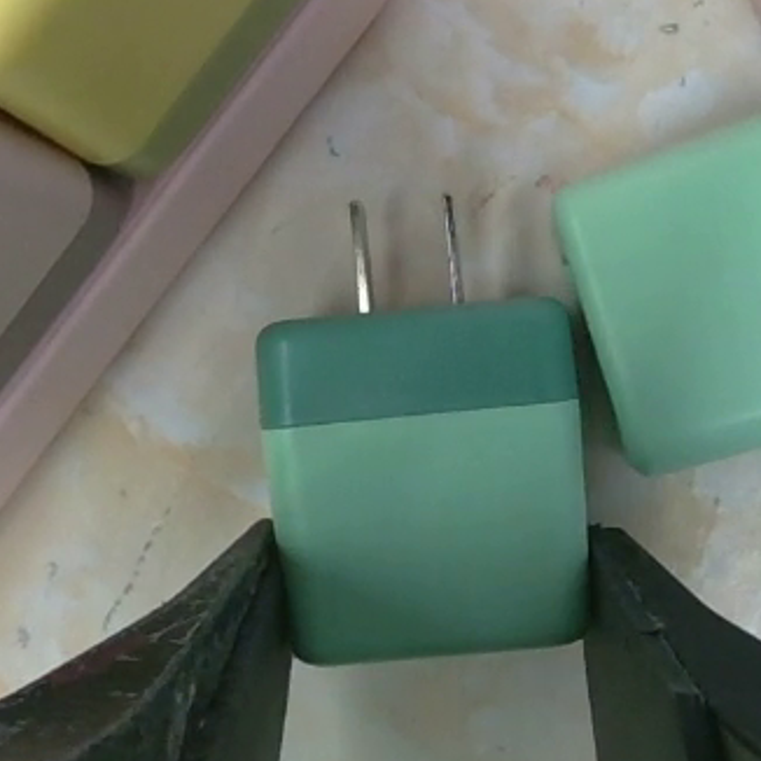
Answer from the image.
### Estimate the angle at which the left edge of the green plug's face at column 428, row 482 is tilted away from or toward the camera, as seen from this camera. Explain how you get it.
Normal (right, down, forward): (-0.07, 0.04, -1.00)
Result: 2 degrees away

